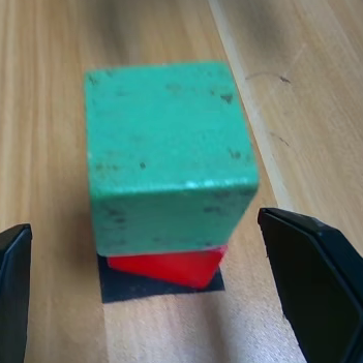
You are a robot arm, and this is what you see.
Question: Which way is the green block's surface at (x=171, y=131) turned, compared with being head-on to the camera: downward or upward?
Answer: upward

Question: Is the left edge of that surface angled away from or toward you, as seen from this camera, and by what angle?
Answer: toward me by 6°

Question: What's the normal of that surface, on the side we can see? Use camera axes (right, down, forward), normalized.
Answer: [0.11, -0.57, -0.82]

